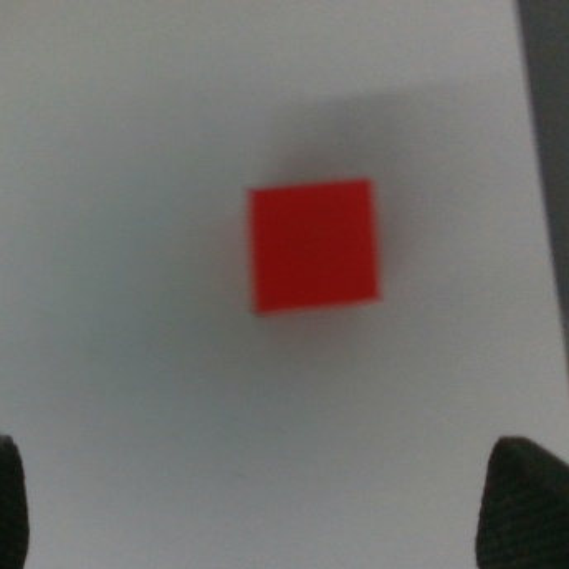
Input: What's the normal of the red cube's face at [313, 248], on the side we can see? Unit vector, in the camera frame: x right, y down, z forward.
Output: [0.05, -0.02, -1.00]
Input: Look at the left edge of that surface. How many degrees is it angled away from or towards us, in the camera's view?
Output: towards us by 5°
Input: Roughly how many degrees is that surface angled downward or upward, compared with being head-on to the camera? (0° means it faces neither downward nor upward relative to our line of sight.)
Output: upward by 4°
